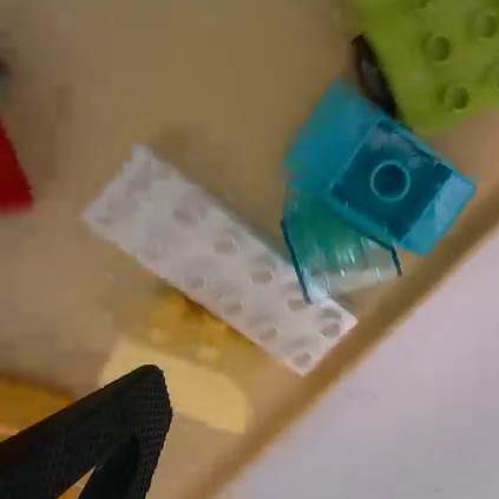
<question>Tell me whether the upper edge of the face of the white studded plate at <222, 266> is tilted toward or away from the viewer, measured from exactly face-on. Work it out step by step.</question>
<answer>Normal (right, down, forward): [-0.13, 0.35, -0.93]
Result: toward the viewer</answer>
